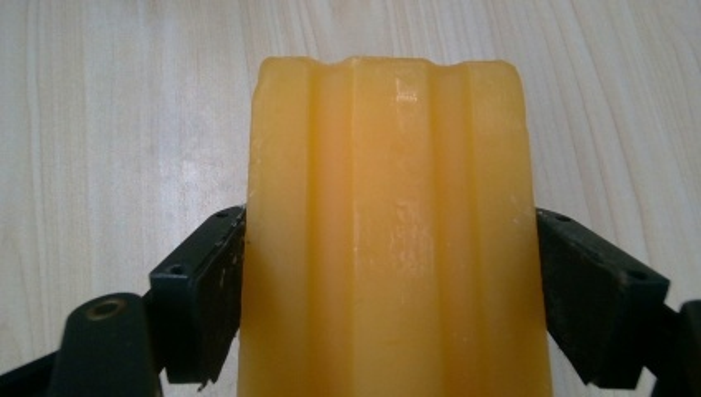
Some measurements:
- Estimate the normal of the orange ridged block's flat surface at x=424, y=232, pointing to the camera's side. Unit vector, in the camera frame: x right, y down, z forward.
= (0.06, -0.18, -0.98)
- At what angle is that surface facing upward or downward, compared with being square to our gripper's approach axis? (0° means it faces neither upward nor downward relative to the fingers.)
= upward by 28°
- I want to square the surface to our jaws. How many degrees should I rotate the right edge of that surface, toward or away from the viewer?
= turn it toward the viewer by 3°
